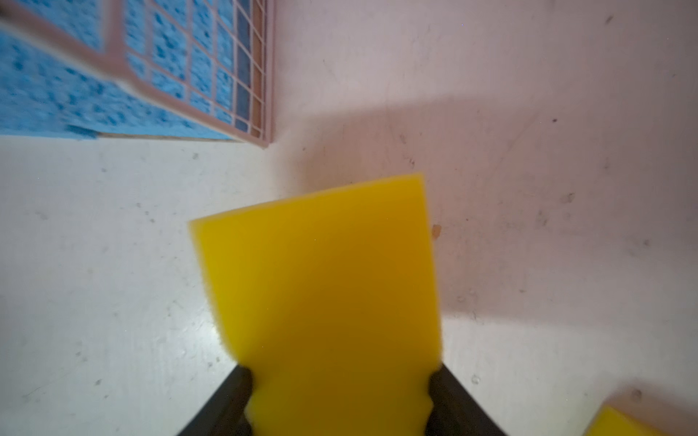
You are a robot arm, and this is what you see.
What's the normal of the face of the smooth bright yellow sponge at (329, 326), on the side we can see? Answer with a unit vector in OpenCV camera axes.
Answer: x=0.04, y=0.12, z=-0.99
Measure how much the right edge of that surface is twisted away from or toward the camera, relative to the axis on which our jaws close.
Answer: 2 degrees toward
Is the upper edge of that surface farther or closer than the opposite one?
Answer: Closer
